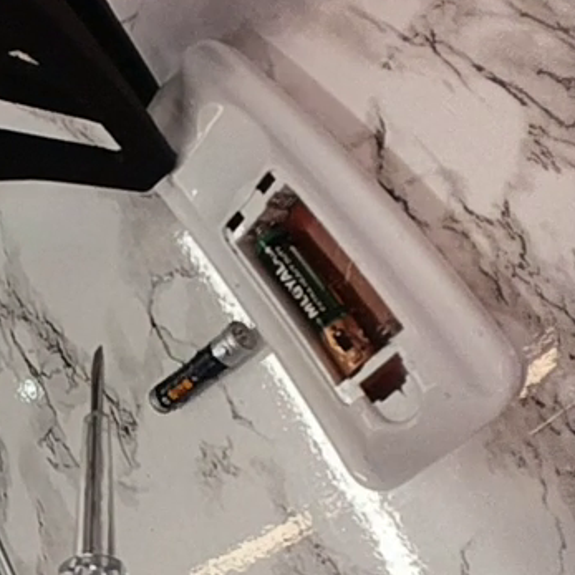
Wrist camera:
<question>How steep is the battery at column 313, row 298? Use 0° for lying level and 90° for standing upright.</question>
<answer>0°</answer>
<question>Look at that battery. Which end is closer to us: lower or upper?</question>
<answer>the lower end</answer>
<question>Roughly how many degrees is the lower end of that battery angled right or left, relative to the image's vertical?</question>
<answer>37° right</answer>
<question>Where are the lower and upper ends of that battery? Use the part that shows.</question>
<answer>column 363, row 366 and column 261, row 232</answer>
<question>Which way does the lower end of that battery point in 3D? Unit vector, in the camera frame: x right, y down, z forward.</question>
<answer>(0.57, 0.74, -0.35)</answer>
